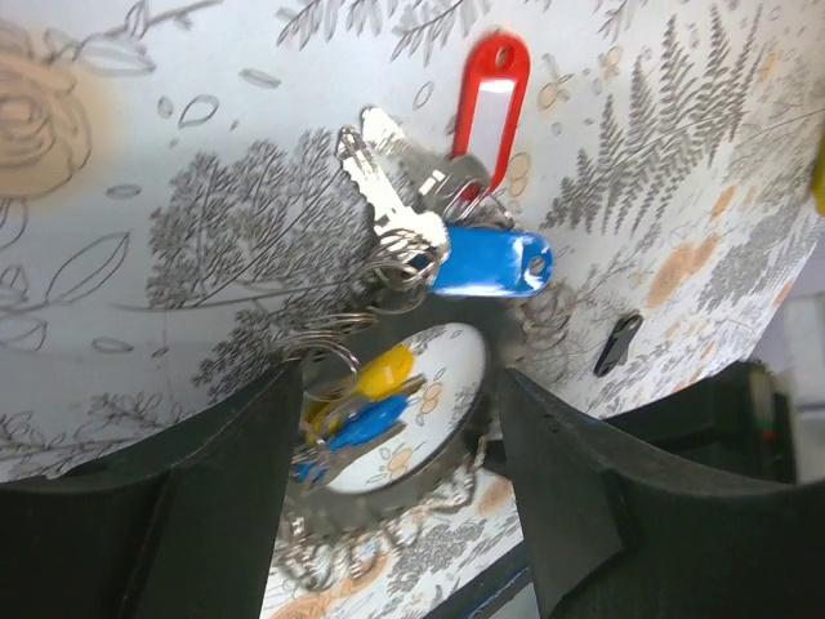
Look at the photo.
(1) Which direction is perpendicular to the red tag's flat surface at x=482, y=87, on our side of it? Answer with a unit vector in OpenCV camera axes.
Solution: [0.55, 0.56, -0.62]
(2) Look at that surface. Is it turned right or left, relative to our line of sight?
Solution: Right.
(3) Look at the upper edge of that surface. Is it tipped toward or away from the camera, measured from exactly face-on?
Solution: Toward the camera.
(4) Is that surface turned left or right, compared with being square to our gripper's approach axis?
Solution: Right.
